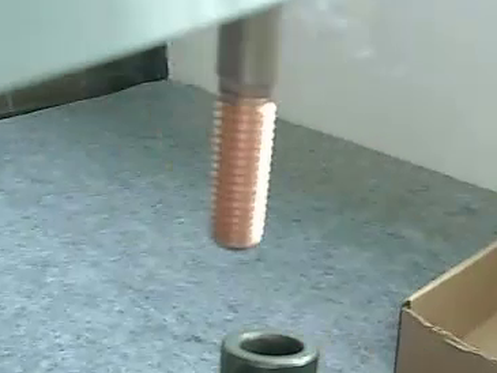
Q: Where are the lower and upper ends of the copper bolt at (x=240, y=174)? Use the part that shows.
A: (x=235, y=248) and (x=245, y=96)
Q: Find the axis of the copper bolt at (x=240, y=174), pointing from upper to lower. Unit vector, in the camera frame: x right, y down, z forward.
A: [-0.08, 0.95, 0.31]
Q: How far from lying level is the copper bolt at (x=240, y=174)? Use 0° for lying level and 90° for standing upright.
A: 82 degrees
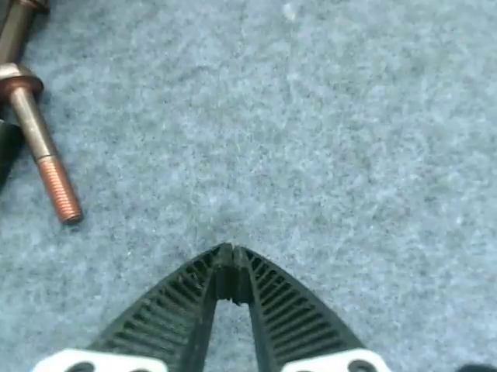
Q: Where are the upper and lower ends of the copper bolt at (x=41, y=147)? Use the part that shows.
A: (x=7, y=63) and (x=73, y=222)
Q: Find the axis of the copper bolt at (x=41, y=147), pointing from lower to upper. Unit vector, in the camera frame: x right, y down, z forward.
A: [-0.46, -0.88, 0.16]
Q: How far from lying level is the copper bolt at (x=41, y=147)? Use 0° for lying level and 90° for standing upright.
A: 3 degrees
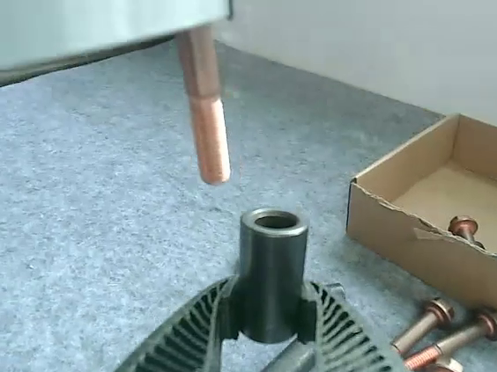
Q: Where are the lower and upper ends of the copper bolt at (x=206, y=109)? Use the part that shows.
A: (x=218, y=183) and (x=193, y=26)
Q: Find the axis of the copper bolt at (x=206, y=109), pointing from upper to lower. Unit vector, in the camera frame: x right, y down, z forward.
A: [0.09, 0.87, 0.48]
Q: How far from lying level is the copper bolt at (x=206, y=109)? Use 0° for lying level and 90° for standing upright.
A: 84 degrees
